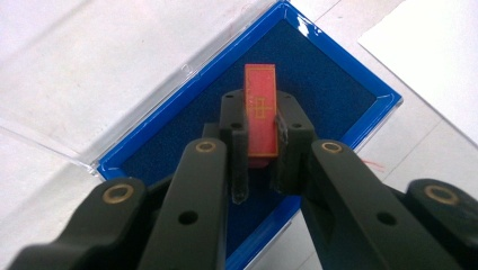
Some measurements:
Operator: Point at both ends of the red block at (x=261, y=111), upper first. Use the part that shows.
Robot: (x=258, y=63) and (x=263, y=158)
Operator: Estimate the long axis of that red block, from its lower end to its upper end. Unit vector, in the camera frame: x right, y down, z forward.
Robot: x=-0.03, y=-0.97, z=0.23
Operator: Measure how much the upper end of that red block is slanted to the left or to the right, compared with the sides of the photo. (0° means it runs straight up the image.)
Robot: to the left by 3°
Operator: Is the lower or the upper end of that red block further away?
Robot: the upper end
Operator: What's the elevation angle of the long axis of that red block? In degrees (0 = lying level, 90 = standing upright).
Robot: 1°
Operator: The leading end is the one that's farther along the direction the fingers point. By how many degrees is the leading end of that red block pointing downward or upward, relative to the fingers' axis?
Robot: upward by 59°
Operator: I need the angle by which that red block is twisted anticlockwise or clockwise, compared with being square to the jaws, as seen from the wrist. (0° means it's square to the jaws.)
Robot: anticlockwise by 2°
